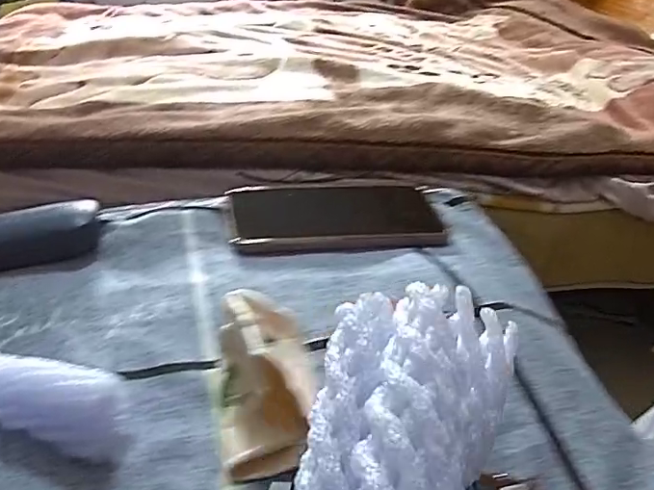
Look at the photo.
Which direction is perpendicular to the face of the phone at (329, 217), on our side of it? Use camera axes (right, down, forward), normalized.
[0.09, -0.82, -0.56]

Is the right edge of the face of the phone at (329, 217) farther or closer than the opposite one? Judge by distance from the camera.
farther

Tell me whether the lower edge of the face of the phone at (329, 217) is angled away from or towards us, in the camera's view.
towards us

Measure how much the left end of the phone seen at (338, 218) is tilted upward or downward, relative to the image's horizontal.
downward by 1°

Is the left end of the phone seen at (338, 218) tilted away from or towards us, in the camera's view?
towards us

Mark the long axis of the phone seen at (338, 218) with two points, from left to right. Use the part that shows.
(228, 222) and (448, 218)

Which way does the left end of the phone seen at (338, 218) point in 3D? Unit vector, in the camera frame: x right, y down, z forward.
[-0.98, 0.03, -0.20]

